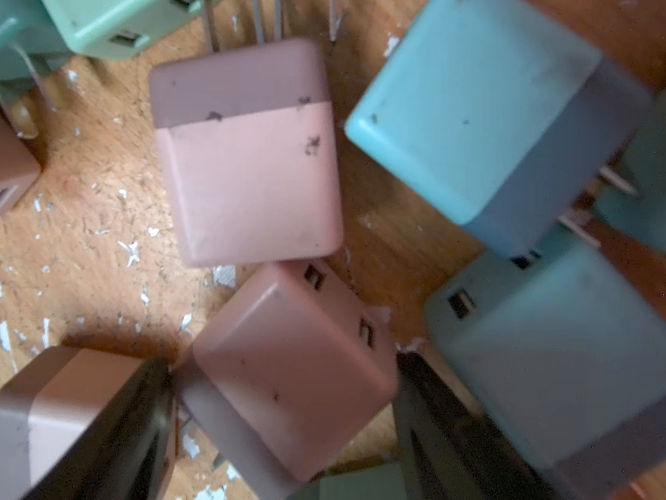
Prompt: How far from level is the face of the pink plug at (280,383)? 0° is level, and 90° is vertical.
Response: 3 degrees

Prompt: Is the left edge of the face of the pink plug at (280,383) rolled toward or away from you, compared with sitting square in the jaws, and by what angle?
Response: Away by 6 degrees

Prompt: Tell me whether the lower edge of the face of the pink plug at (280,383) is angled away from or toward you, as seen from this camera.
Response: Away

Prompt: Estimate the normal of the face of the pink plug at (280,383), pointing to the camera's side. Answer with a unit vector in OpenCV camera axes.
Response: x=0.02, y=0.30, z=-0.95

